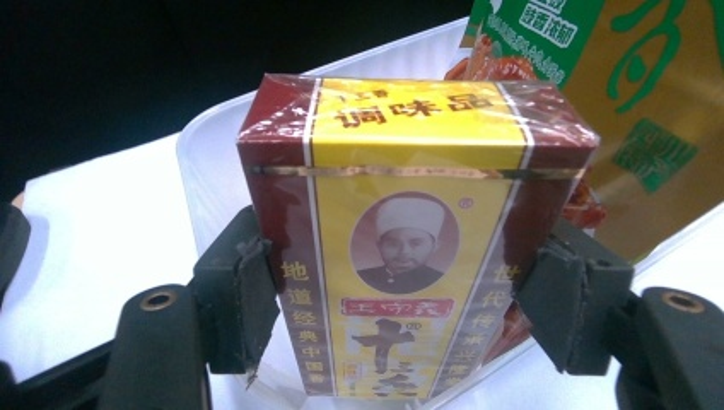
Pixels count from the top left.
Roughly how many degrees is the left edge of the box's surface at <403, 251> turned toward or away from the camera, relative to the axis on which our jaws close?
1 deg away

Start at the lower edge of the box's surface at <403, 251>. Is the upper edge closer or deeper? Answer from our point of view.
closer

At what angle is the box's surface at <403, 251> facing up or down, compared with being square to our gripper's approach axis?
24 deg down

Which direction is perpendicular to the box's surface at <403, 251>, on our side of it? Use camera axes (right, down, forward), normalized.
x=-0.01, y=0.67, z=-0.74

